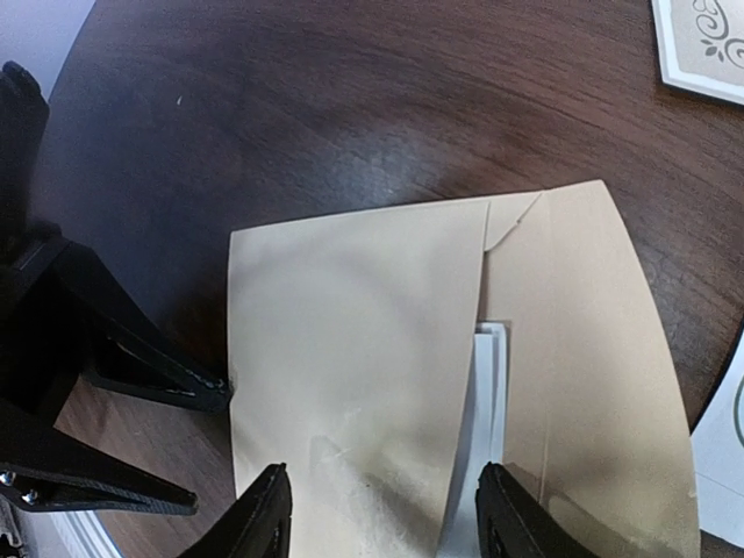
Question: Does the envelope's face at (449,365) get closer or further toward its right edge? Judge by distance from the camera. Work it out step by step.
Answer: Normal (right, down, forward): x=-0.45, y=-0.07, z=-0.89
Result: Closer.

